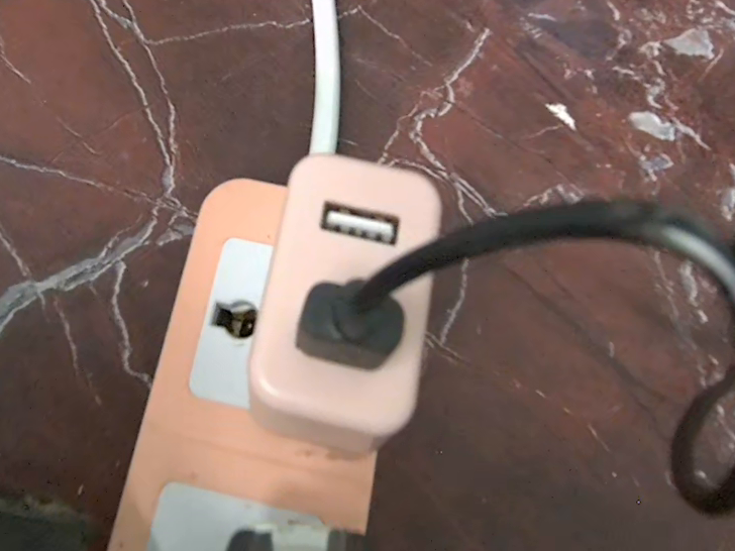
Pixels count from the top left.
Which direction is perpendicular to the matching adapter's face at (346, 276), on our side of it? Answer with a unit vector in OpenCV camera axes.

x=0.09, y=-0.28, z=-0.96

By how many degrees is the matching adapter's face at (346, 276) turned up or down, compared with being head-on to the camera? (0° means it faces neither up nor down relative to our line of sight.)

up by 16 degrees

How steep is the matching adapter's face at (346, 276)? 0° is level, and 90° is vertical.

1 degree

